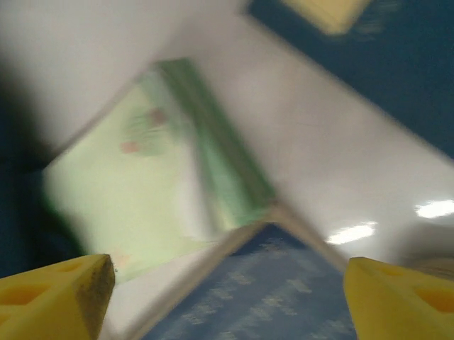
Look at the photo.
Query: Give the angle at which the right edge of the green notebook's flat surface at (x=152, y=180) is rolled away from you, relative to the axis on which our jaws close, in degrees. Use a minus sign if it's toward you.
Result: -18
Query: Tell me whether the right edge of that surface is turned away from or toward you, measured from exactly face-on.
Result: toward me
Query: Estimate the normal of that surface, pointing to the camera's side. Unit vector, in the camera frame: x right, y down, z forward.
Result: x=-0.32, y=0.28, z=-0.91
